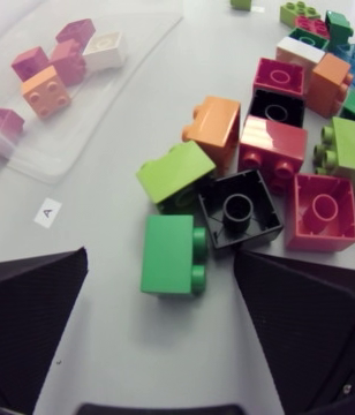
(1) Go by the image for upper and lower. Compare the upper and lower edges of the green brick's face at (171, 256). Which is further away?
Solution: upper
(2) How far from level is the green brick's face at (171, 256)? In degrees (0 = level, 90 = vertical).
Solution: 1 deg
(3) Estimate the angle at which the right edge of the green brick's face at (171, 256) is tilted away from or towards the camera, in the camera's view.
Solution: 9 deg towards
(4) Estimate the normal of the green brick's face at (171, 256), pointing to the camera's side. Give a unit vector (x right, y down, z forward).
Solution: [-0.14, -0.40, -0.91]
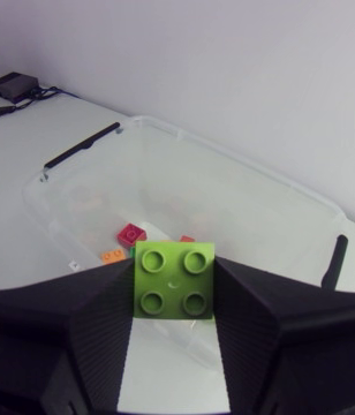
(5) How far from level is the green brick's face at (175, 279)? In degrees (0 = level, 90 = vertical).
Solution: 33 deg
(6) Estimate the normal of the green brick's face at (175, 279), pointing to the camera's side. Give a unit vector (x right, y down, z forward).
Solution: [0.06, -0.15, -0.99]
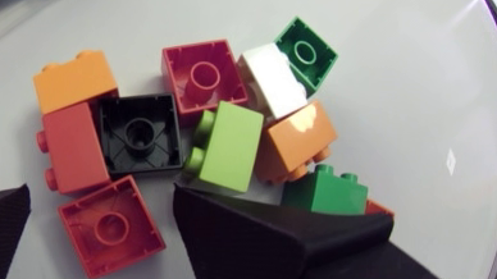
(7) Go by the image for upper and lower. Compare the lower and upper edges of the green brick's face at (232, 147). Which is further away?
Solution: upper
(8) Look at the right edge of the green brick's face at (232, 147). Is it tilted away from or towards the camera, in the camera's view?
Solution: away
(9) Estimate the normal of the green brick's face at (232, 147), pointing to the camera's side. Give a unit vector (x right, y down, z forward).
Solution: [0.36, -0.23, -0.90]
